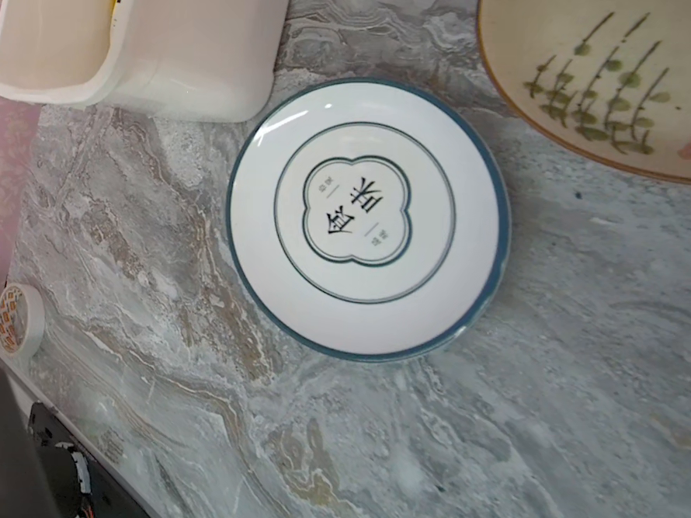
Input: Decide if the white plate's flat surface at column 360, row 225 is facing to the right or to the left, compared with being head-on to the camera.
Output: to the left
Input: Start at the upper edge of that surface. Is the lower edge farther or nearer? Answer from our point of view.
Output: nearer
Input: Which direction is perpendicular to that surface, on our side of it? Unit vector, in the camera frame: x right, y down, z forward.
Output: [-0.52, -0.10, -0.85]
